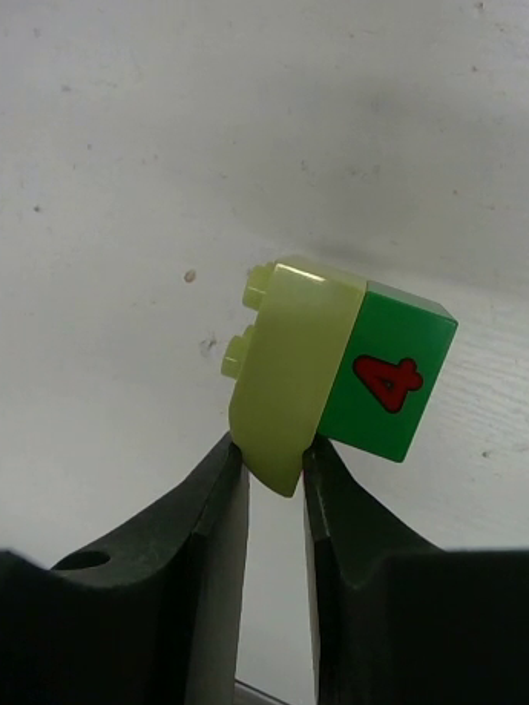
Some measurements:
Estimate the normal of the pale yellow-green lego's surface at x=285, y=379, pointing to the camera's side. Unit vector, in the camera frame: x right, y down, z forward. [-0.15, 0.32, -0.94]
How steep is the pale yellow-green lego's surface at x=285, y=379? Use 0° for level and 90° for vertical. 15°
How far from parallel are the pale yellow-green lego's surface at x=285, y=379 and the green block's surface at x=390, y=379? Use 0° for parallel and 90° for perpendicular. 1°
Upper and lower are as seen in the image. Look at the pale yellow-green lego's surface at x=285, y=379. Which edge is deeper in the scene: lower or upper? the lower edge
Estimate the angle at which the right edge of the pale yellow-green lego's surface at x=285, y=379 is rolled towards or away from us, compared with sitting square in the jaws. towards us by 6°
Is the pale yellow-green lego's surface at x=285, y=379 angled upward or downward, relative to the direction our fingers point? upward
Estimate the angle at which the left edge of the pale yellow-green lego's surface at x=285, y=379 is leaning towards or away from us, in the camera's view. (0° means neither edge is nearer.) away from us by 7°
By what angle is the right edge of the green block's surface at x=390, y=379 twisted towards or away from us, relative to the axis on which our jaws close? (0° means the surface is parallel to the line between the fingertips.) towards us by 4°
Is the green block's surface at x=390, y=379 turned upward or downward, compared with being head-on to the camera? downward
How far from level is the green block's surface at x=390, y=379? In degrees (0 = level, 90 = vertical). 17°
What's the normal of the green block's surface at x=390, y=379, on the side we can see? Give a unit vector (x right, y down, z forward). [-0.13, 0.32, -0.94]
